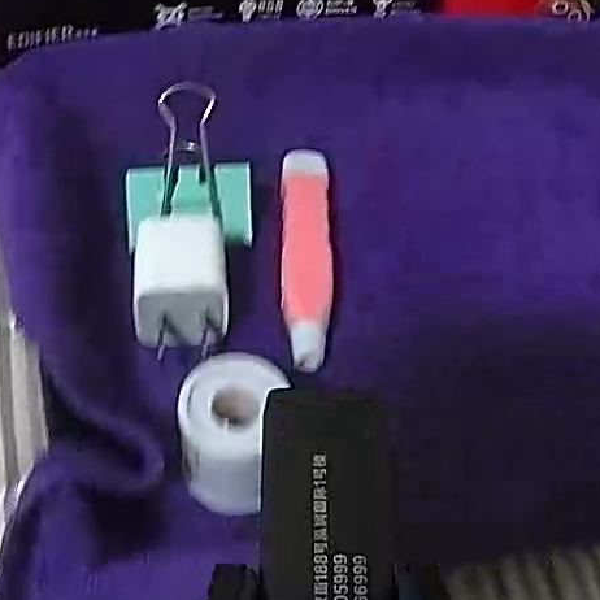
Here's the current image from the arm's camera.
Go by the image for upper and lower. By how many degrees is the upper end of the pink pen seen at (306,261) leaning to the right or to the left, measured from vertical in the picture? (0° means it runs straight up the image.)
0°

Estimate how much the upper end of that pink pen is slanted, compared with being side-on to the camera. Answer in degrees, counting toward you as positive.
-42

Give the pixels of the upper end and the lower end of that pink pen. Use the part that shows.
(305,151) and (306,372)

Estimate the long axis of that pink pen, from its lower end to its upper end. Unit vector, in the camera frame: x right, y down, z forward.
[0.00, -0.79, 0.61]

